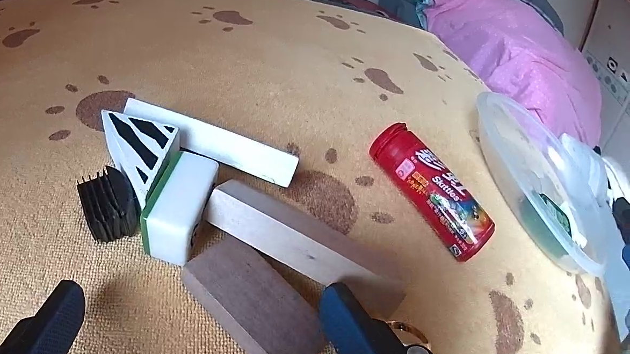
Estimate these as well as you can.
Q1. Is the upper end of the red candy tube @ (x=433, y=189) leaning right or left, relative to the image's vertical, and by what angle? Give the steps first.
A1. Ends: upper (x=382, y=132); lower (x=478, y=250)
Result: 39 degrees left

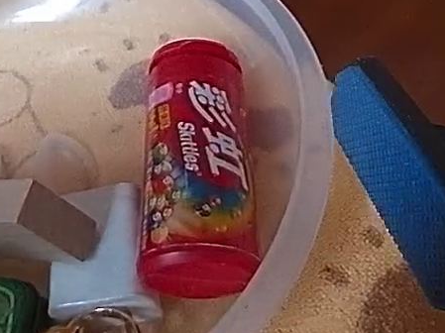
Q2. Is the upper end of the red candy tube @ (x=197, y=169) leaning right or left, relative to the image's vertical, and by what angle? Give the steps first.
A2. Ends: upper (x=193, y=38); lower (x=197, y=298)
Result: 1 degree left

